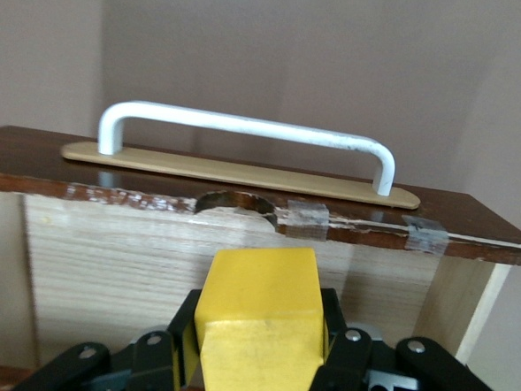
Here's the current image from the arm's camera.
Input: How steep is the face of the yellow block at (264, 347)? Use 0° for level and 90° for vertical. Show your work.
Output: Normal (right, down, forward): (-0.07, 0.36, -0.93)
Up: (-0.03, 0.41, -0.91)
Result: 4 degrees.
